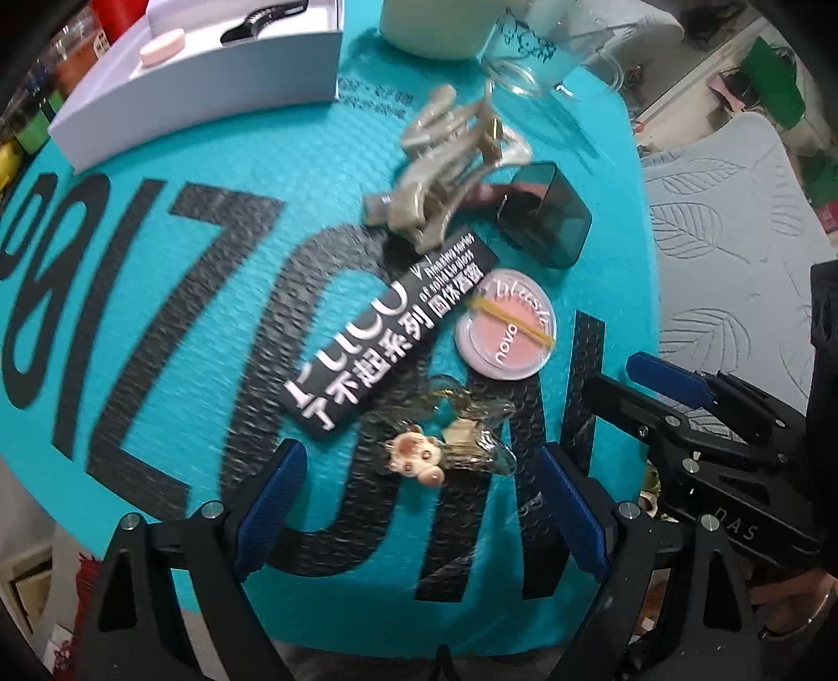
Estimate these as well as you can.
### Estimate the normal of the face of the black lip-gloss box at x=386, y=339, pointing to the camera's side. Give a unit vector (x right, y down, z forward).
x=0.25, y=-0.19, z=-0.95

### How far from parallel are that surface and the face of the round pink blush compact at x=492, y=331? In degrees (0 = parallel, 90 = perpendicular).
4 degrees

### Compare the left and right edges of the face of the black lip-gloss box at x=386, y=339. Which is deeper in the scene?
right

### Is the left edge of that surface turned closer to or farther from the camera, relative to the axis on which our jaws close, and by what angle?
closer by 13 degrees

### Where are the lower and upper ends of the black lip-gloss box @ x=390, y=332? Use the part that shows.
x=299, y=425 and x=483, y=241

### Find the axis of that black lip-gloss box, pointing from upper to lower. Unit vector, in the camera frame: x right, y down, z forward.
x=-0.66, y=0.69, z=-0.29

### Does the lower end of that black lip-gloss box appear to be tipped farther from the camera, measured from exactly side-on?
no

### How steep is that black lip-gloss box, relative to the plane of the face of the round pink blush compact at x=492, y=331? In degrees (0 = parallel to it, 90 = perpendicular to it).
4 degrees

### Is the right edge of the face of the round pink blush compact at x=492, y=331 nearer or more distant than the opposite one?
more distant

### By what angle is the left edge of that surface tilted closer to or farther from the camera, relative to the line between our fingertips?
closer by 10 degrees

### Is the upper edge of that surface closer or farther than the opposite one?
farther

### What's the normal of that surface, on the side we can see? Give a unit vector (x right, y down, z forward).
x=0.19, y=-0.14, z=-0.97

